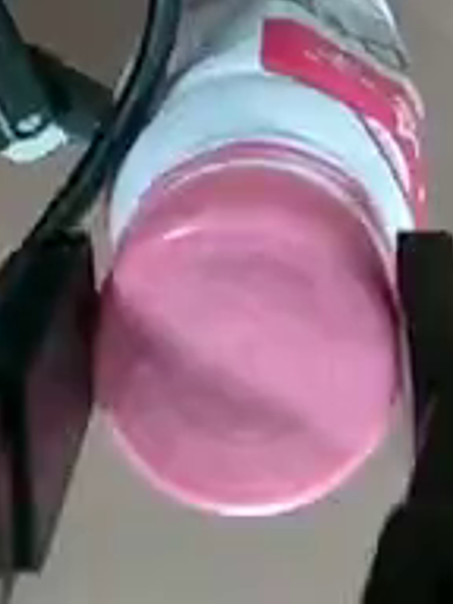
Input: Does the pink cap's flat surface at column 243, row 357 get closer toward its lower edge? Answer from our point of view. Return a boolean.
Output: False
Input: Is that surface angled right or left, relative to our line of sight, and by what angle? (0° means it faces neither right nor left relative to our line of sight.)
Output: Left by 4 deg
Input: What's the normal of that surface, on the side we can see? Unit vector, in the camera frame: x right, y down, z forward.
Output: (-0.09, 0.25, -0.96)
